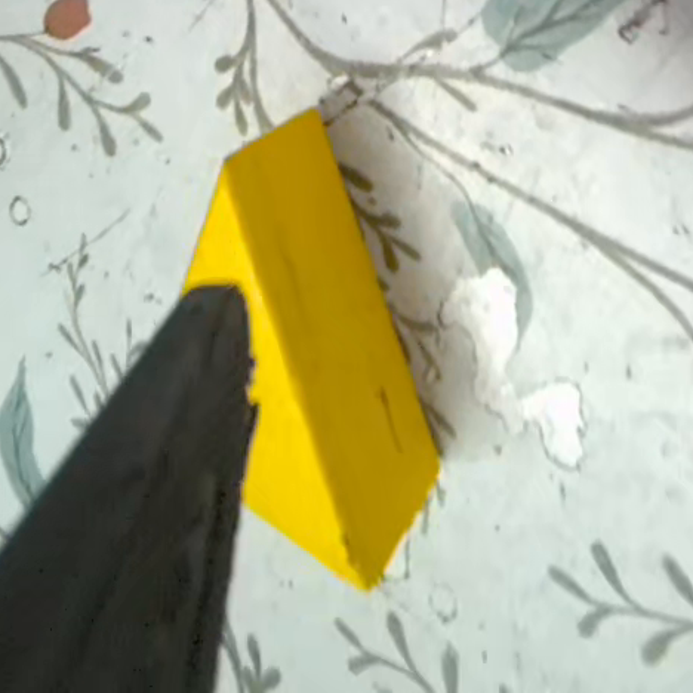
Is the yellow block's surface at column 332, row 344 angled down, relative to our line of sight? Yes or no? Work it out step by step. Normal (right, down, forward): x=0.78, y=-0.16, z=-0.60
Result: no
